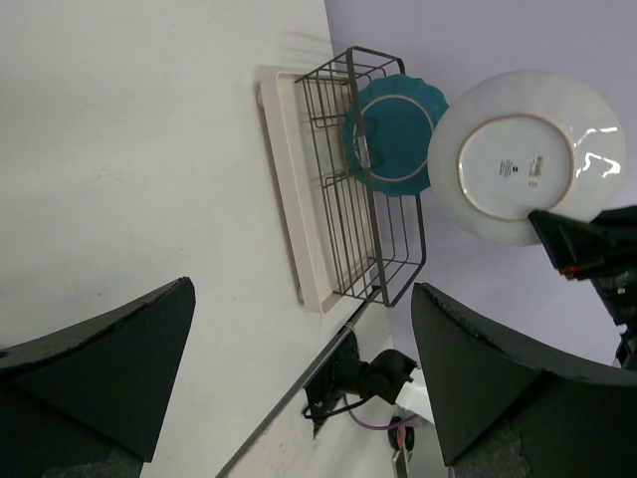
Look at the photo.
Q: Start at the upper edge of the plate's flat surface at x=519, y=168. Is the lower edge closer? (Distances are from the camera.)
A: no
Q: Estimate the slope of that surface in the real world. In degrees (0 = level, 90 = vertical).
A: 89°
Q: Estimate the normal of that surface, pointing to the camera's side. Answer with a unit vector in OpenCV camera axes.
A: [-0.49, 0.35, -0.80]
